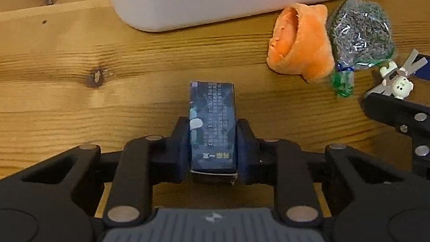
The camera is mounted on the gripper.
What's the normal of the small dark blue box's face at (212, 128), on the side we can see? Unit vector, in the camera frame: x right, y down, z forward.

[0.02, -0.54, -0.84]

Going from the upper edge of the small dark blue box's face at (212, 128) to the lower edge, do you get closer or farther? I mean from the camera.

Closer

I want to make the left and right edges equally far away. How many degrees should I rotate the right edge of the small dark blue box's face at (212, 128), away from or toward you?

Turn it 1 deg toward me

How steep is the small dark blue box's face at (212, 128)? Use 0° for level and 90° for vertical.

9 deg

